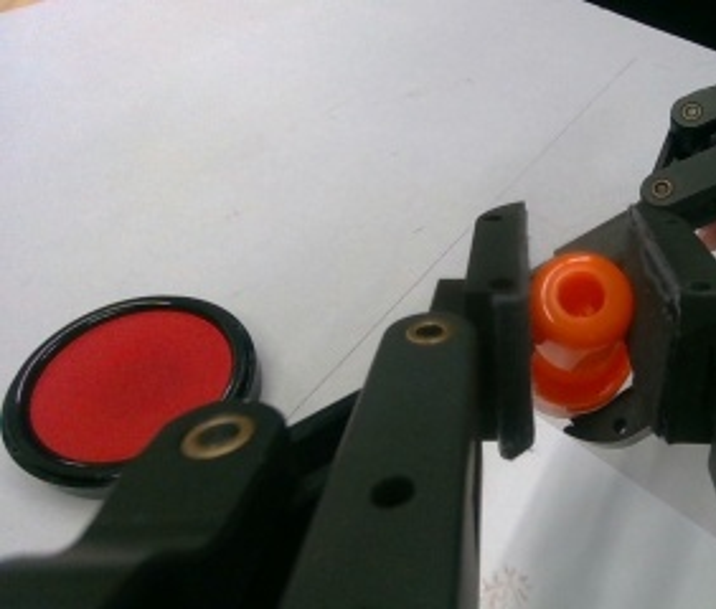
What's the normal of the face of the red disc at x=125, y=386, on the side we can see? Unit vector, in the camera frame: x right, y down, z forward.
[-0.09, -0.60, -0.79]
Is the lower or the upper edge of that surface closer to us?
lower
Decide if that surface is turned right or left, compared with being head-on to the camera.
left
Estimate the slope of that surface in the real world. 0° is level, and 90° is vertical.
1°
